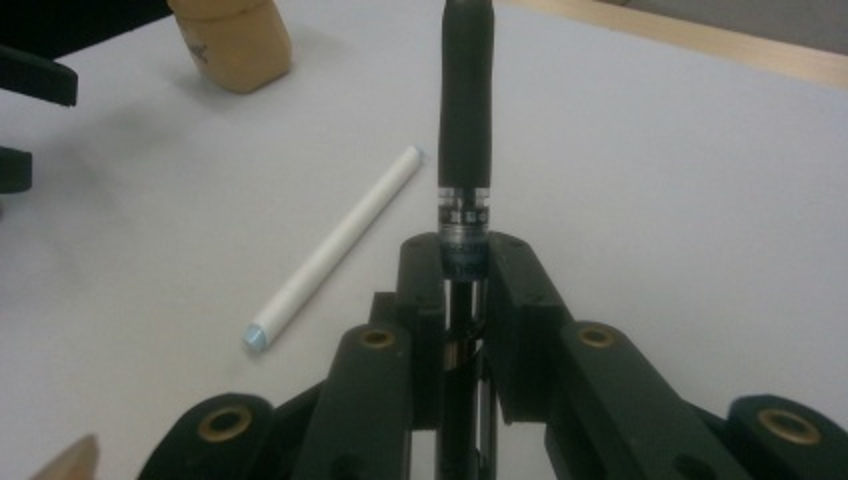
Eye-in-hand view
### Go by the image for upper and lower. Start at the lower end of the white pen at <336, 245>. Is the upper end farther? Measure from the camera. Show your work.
Ends: upper <418, 150>; lower <248, 346>
Axis, lower to upper (right, down, forward): [0.50, -0.69, 0.53]
Result: Yes

